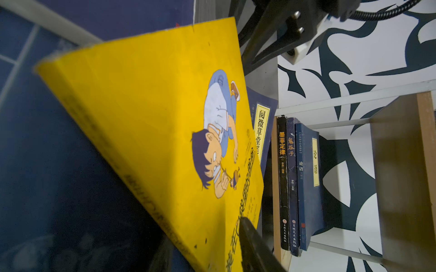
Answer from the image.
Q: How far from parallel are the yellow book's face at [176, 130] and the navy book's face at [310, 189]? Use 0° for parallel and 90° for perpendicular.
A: 14 degrees
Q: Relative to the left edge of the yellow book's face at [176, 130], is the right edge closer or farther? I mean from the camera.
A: Farther
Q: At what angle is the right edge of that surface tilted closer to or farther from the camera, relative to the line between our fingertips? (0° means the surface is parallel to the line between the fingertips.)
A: Farther by 57 degrees
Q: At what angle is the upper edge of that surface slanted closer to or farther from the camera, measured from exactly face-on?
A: Farther by 3 degrees
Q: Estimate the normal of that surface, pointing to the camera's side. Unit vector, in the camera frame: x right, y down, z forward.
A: [0.88, -0.02, -0.48]
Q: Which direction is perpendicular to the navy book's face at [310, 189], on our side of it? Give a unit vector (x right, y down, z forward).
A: [0.74, -0.08, -0.67]
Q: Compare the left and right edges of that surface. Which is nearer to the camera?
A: Left
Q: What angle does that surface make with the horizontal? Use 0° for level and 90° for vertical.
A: 9 degrees
